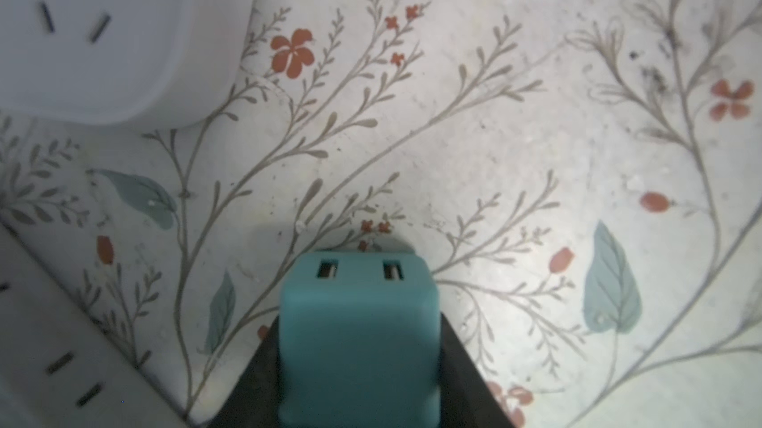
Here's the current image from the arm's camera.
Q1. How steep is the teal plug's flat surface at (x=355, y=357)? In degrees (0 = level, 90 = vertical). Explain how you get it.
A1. Normal (right, down, forward): x=0.05, y=0.21, z=-0.98
Up: x=-0.01, y=0.25, z=-0.97
Result: 4 deg.

